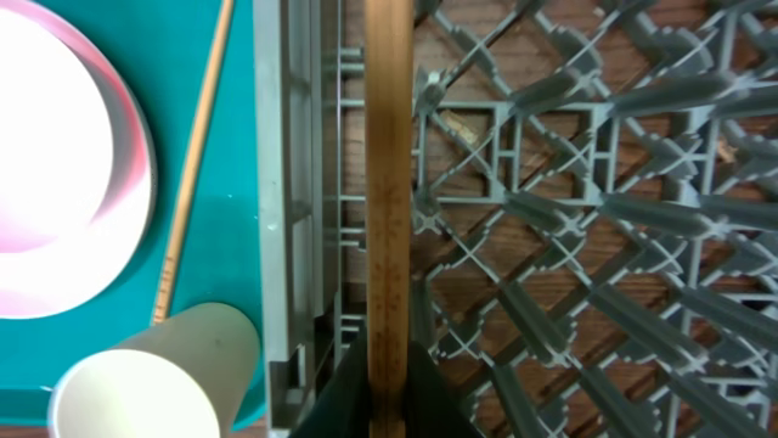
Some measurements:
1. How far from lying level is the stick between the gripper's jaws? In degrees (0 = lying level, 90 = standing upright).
7 degrees
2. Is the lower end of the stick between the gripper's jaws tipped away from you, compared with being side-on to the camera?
Yes
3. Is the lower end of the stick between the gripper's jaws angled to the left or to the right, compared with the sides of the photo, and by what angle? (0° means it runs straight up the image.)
0 degrees
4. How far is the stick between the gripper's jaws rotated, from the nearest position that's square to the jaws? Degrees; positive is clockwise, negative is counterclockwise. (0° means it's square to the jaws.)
-1
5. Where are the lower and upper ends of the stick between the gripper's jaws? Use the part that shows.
[389, 437] and [388, 0]
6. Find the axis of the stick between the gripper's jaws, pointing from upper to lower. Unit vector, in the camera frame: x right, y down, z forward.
[0.00, 0.96, 0.29]
